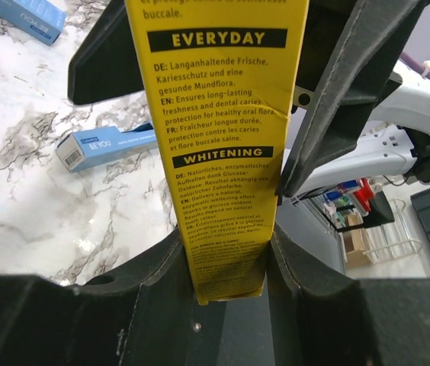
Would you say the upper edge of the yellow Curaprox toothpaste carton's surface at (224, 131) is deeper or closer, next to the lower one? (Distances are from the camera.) Closer
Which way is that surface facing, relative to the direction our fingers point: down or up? Up
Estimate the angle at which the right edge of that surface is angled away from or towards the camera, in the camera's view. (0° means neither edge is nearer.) Away from the camera by 5°
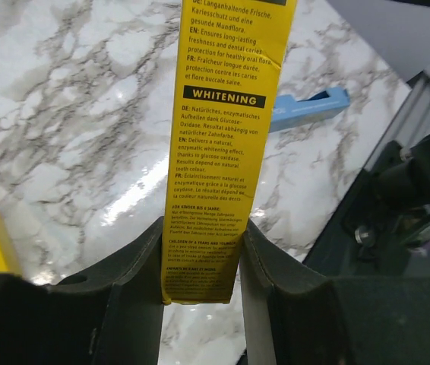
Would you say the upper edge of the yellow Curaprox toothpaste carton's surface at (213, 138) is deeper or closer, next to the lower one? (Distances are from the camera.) Closer
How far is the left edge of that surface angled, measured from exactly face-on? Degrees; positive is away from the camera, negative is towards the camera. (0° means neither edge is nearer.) -8
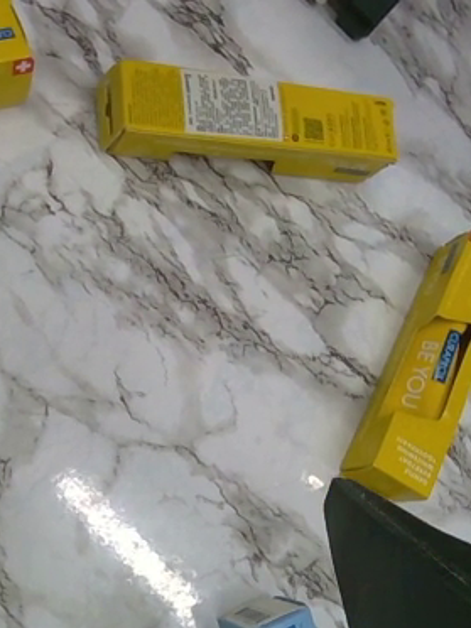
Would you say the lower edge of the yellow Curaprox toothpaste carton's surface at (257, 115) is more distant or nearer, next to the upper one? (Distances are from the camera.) Nearer
